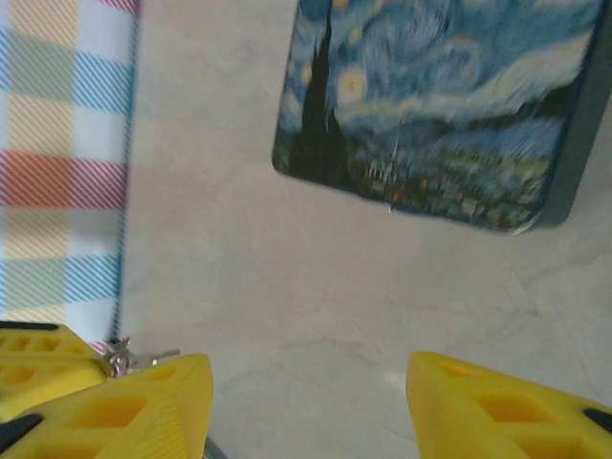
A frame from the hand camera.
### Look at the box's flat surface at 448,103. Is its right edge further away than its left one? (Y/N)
N

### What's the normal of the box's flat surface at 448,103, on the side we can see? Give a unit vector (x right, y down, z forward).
[-0.69, 0.01, -0.72]

